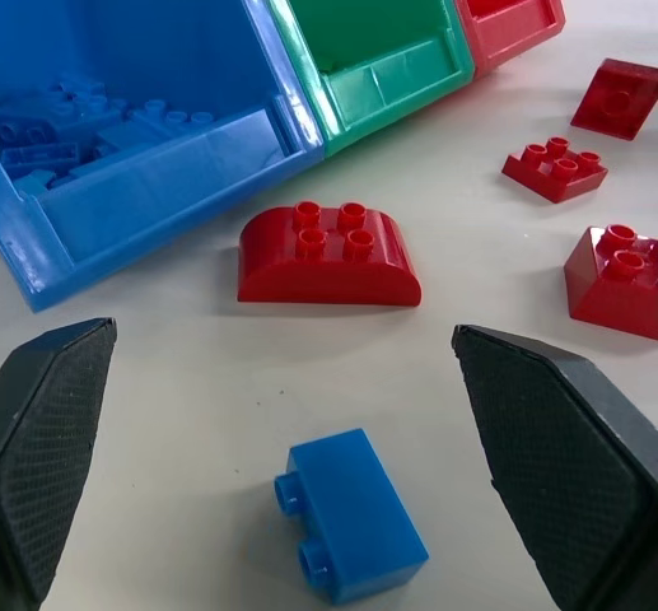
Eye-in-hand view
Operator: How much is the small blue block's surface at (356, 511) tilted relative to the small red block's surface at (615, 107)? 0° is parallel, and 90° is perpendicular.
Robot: 81°
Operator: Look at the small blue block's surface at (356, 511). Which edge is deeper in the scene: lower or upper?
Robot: the upper edge
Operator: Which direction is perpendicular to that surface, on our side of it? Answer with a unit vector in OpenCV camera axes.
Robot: (0.06, -0.72, -0.69)
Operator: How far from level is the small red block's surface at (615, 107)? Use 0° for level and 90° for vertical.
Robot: 83°
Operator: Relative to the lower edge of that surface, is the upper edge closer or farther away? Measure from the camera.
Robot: closer
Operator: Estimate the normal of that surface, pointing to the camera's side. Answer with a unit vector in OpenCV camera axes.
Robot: (-0.53, 0.44, -0.73)
